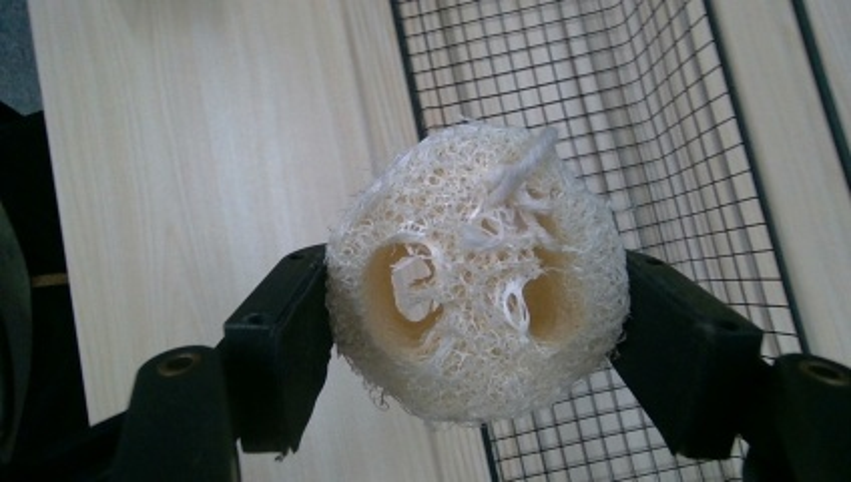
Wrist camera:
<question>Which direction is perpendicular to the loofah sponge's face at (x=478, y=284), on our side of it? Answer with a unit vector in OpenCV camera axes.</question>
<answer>[-0.06, 0.09, -0.99]</answer>
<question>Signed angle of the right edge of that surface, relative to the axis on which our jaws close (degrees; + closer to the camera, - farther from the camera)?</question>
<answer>4</answer>
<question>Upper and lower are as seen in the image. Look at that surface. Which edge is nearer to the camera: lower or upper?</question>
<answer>The upper edge</answer>
